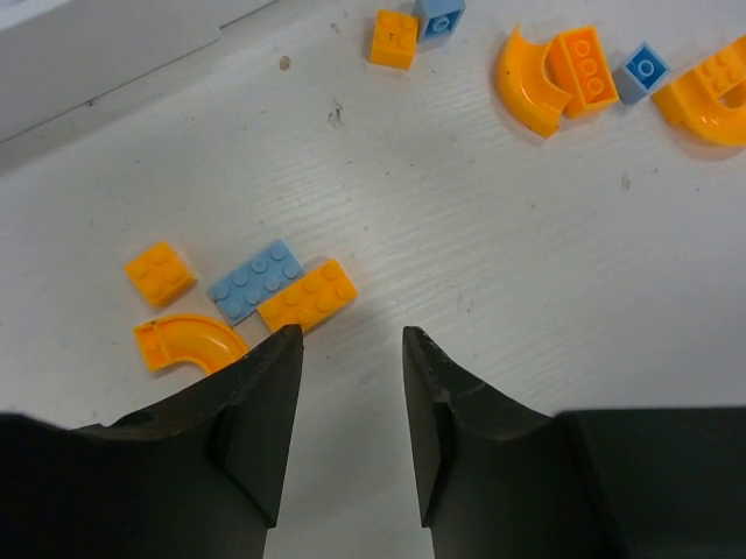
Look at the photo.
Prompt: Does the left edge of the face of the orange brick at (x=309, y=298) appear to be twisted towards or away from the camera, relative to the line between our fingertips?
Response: towards

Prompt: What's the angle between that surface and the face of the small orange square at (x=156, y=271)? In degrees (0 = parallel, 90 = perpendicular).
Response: 2 degrees

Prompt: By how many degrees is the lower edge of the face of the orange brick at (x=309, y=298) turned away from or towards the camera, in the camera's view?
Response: 2 degrees towards

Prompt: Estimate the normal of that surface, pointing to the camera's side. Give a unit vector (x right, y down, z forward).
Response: [0.15, -0.07, -0.99]

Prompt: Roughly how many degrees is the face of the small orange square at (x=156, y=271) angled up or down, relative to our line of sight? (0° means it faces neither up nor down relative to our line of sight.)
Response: 7 degrees up

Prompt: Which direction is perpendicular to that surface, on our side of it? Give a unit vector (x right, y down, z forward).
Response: [0.16, -0.11, -0.98]

